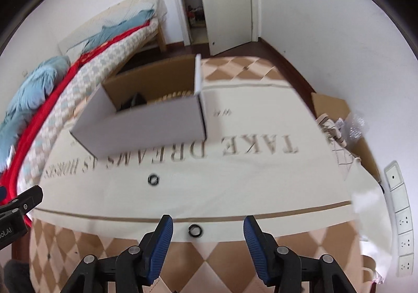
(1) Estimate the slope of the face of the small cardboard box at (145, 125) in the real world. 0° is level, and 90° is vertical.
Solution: 89 degrees
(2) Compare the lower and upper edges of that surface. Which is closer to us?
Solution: upper
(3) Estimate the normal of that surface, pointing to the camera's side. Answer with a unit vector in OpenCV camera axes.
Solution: x=0.07, y=0.80, z=-0.60
